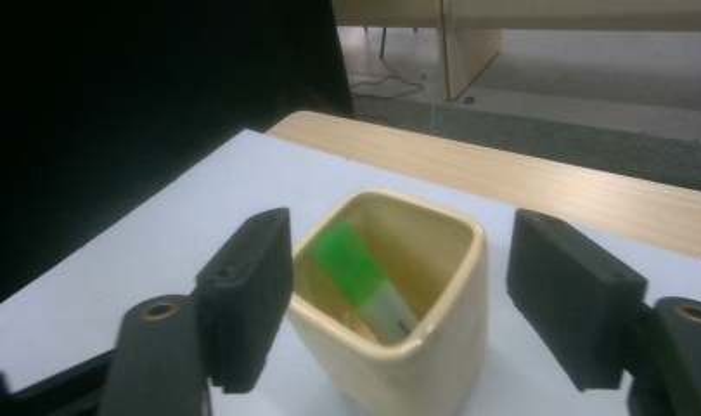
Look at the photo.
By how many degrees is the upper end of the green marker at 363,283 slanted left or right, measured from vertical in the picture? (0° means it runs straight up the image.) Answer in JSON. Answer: {"direction": "left", "degrees": 37}
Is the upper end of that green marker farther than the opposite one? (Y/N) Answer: N
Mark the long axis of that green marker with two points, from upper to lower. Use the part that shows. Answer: 324,231 and 403,338
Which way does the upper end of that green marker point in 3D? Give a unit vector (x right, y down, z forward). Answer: x=-0.58, y=-0.80, z=-0.15
